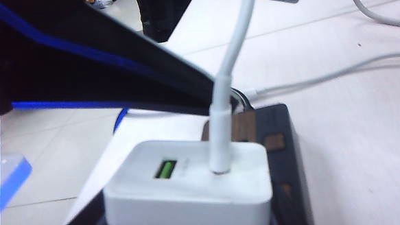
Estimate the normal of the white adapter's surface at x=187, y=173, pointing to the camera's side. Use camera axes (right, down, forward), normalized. x=-0.03, y=-0.89, z=-0.45
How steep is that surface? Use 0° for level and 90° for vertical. 21°.
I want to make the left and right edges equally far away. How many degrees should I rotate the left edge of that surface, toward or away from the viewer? Turn it 5° toward the viewer.
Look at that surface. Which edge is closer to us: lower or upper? Lower.
